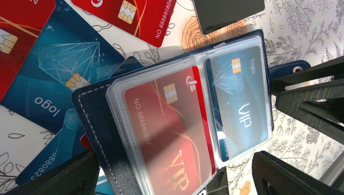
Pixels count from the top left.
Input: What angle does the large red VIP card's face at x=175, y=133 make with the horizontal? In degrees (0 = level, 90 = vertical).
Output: 5 degrees.
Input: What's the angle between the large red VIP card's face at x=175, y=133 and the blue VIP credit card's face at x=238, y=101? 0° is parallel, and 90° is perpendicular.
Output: 10 degrees.
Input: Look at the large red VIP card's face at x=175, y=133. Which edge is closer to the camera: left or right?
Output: Left.
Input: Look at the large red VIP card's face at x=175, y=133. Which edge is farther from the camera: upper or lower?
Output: Lower.
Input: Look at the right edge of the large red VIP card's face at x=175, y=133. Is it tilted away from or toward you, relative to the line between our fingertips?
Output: Away.
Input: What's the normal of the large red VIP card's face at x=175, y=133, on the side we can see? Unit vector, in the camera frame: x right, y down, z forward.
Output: x=0.59, y=0.10, z=-0.80
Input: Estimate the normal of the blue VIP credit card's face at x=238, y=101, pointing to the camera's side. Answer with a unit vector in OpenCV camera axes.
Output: x=0.44, y=0.14, z=-0.89
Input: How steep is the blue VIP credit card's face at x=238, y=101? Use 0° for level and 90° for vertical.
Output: 6 degrees.
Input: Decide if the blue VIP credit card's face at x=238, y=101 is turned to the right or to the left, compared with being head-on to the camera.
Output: Right.
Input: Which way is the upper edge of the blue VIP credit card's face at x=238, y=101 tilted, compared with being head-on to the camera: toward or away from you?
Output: Toward.
